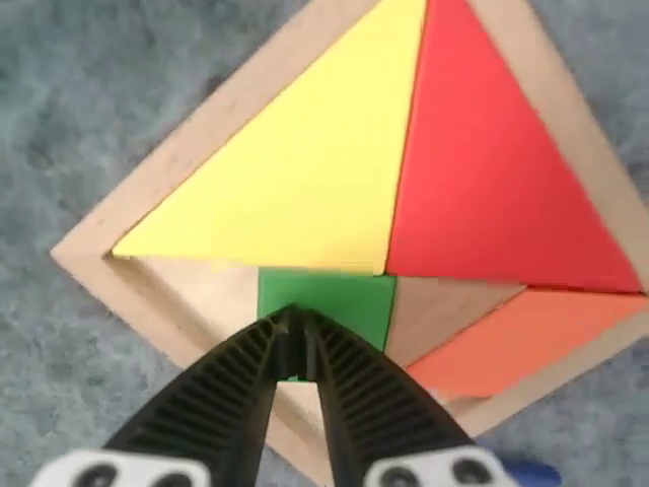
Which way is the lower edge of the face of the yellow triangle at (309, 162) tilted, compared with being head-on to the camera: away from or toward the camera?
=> away from the camera
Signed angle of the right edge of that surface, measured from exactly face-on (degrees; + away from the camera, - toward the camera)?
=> -3
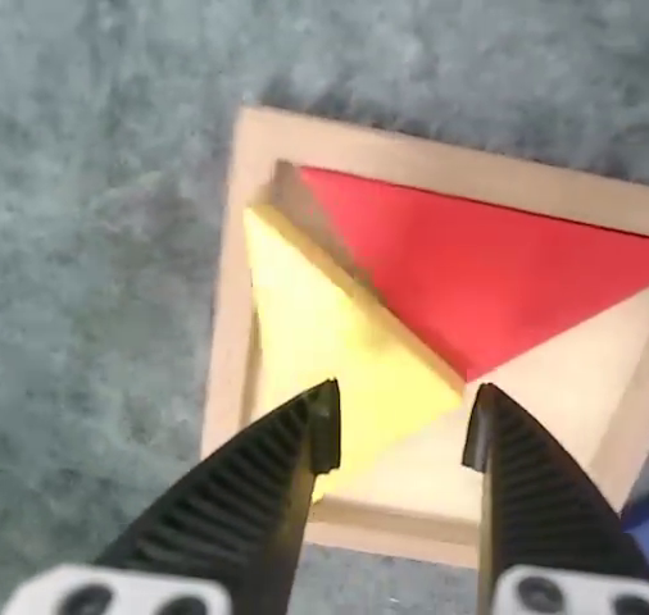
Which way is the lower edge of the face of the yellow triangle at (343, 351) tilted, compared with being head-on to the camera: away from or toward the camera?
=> away from the camera
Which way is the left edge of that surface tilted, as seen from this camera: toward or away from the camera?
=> away from the camera
